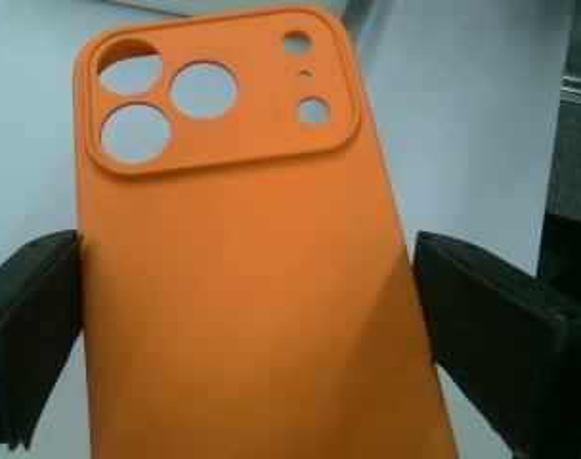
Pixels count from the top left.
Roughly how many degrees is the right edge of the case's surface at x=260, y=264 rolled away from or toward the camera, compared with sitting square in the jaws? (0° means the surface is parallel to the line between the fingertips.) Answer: 2° toward
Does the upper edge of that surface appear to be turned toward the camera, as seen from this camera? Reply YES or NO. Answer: NO
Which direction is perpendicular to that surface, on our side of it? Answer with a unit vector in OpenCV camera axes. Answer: (0.18, -0.25, -0.95)
